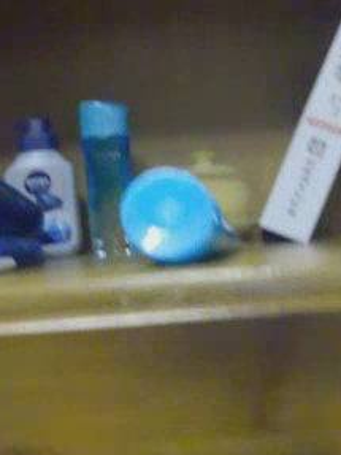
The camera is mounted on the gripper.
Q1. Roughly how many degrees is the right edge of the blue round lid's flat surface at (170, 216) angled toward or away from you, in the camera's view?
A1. 6° away from me.

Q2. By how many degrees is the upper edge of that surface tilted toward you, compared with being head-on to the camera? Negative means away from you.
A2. 0

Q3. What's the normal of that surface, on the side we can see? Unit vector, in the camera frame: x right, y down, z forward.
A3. x=0.10, y=0.03, z=-0.99

